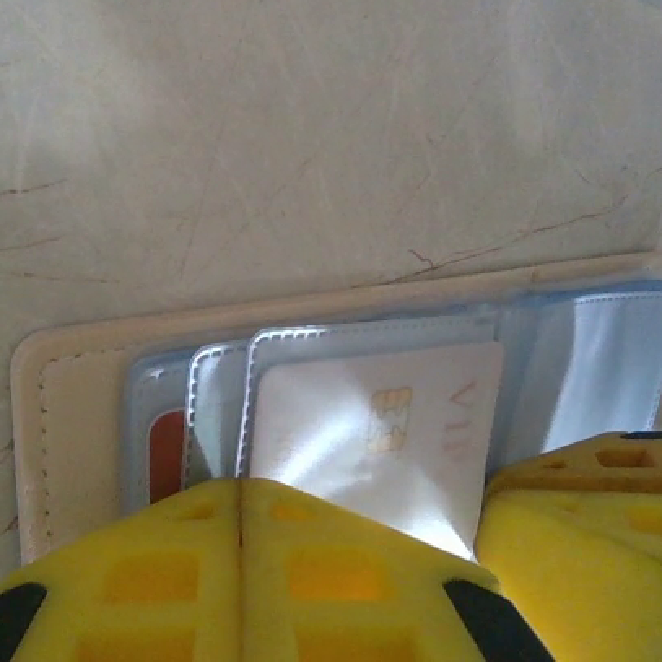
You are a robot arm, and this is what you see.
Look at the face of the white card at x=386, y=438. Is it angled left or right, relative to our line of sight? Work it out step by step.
Normal (right, down, forward): x=0.61, y=0.24, z=-0.76
Result: right
